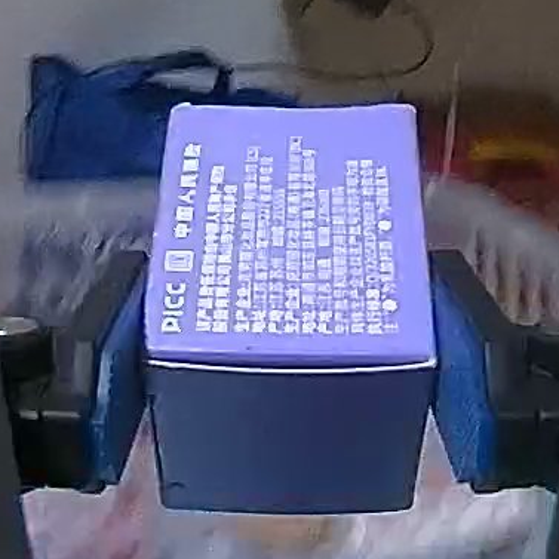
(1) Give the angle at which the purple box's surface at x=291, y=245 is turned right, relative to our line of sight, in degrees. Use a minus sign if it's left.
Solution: -1
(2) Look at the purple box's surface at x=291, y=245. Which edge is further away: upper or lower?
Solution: Upper
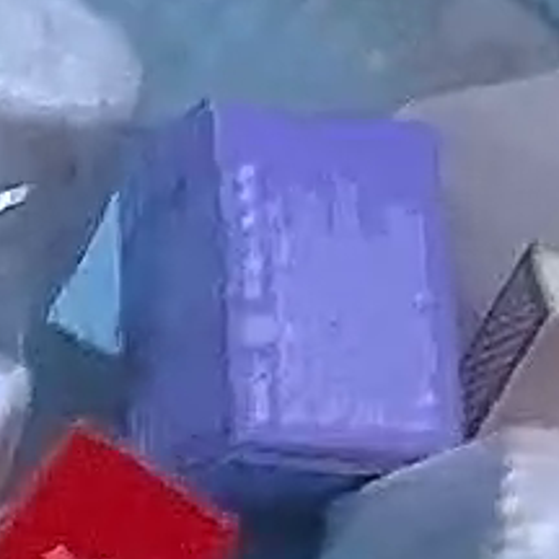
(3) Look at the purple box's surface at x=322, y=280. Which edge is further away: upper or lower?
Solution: Upper
